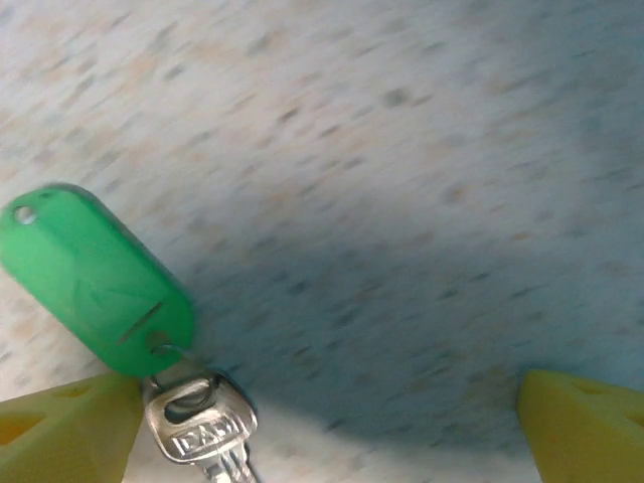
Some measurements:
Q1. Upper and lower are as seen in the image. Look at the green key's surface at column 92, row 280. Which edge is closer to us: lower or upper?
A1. upper

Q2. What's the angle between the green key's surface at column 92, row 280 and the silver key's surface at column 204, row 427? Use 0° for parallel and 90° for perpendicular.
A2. 2°

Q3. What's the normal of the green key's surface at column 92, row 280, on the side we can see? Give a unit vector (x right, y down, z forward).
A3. x=0.01, y=0.13, z=-0.99

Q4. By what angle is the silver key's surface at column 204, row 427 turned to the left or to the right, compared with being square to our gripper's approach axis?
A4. 0°

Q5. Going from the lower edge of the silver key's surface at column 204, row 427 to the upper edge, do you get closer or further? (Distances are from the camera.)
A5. closer

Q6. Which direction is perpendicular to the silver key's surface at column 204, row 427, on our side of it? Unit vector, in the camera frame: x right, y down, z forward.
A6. x=-0.01, y=0.12, z=-0.99

